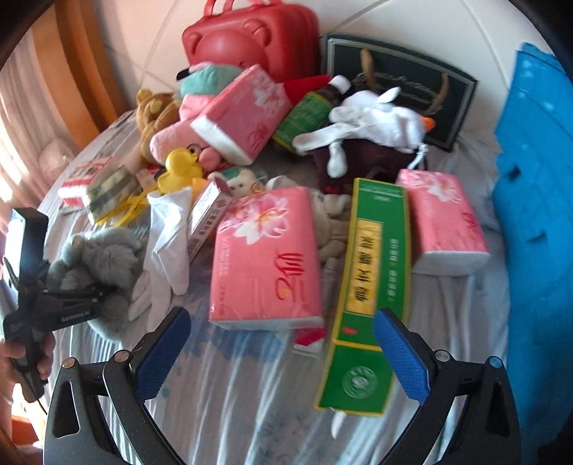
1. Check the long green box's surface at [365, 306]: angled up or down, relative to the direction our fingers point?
Up
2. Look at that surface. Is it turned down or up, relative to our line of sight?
Up
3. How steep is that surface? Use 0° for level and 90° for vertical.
4°
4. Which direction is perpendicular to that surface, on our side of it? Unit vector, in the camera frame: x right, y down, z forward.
x=-0.09, y=-0.49, z=-0.87
